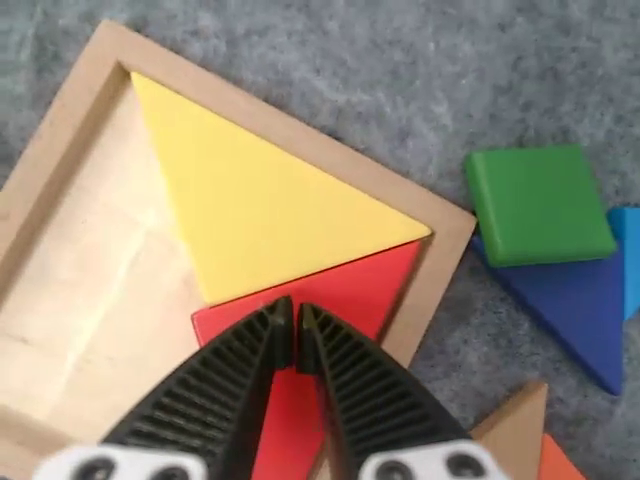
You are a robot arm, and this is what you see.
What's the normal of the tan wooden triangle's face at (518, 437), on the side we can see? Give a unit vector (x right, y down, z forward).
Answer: x=0.05, y=0.01, z=-1.00
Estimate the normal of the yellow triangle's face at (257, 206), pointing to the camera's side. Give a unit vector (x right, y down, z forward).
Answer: x=0.07, y=-0.04, z=-1.00
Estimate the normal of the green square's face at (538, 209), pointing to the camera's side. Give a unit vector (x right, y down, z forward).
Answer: x=0.05, y=-0.32, z=-0.95
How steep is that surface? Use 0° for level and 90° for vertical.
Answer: 16°
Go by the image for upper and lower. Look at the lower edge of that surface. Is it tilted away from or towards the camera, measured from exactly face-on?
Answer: towards the camera
